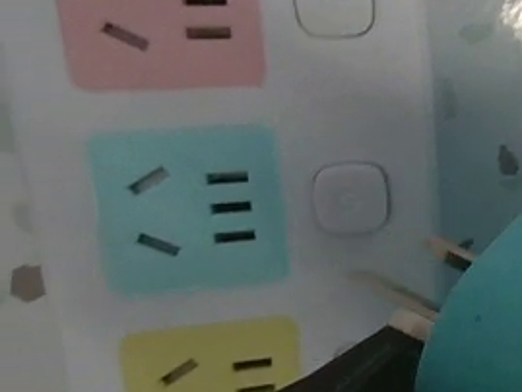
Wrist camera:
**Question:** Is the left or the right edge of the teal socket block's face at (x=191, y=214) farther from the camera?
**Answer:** The left edge

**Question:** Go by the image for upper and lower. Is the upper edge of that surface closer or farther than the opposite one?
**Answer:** Closer

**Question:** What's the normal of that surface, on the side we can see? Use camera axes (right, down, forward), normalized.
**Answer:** [-0.11, 0.22, -0.97]

